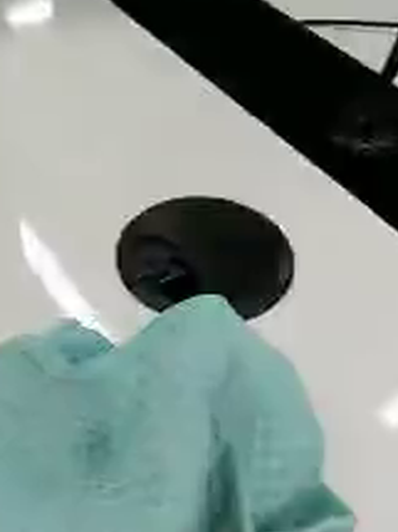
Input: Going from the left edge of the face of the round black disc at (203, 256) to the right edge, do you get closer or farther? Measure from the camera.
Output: Farther.
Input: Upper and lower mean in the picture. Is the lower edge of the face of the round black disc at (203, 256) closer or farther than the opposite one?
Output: Closer.
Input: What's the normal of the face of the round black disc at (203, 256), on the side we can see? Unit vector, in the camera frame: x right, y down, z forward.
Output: [0.11, -0.72, -0.69]
